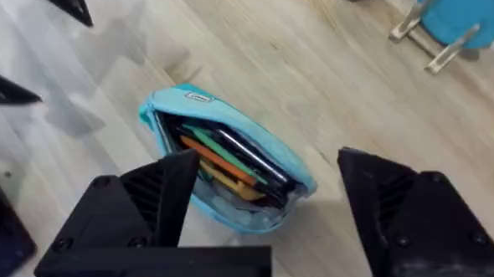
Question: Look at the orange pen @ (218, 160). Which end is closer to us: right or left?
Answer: Right.

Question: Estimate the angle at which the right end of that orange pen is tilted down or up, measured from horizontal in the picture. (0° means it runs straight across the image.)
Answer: Down by 33 degrees.

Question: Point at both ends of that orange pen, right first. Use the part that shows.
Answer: (254, 184) and (180, 136)

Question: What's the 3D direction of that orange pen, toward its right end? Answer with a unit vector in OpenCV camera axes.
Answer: (0.83, 0.51, -0.23)

